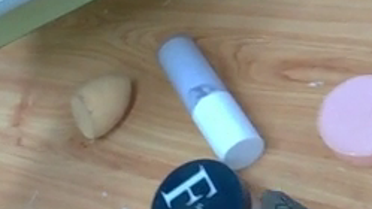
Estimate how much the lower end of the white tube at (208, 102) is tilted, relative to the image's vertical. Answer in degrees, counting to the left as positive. -34
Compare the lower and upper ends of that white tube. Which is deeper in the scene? upper
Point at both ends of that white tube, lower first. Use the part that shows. (250, 164) and (167, 40)
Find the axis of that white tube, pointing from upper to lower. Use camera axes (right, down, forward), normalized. (0.41, 0.65, -0.65)
